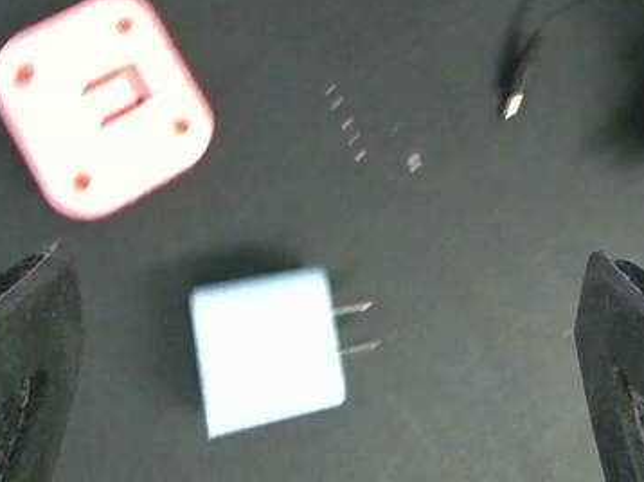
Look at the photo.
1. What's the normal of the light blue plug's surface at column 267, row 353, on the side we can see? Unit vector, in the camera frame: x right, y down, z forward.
x=0.20, y=0.01, z=-0.98
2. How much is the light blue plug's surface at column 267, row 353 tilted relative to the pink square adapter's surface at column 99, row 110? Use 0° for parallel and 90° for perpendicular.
0 degrees
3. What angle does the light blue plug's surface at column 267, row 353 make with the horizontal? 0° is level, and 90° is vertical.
1 degree
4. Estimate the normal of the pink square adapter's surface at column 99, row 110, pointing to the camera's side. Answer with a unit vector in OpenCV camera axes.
x=0.20, y=0.01, z=-0.98
